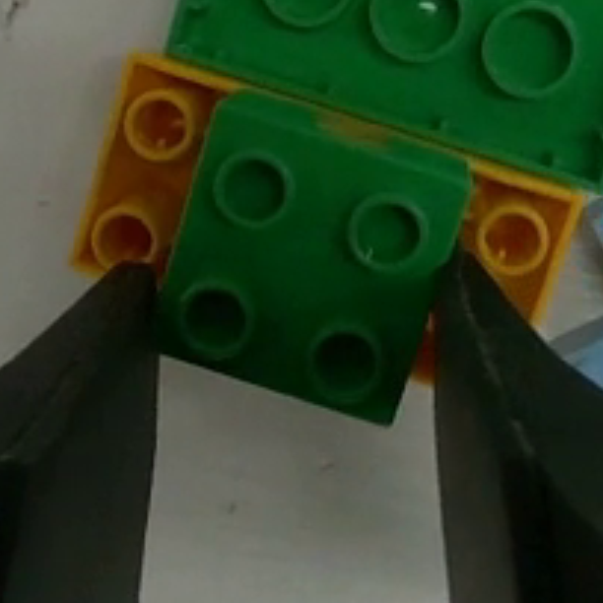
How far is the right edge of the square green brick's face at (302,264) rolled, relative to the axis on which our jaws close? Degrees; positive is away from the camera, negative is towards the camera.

-1

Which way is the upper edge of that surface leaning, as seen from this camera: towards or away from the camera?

towards

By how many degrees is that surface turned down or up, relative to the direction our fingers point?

up by 44°

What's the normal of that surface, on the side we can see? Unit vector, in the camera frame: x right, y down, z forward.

x=-0.06, y=0.25, z=-0.97

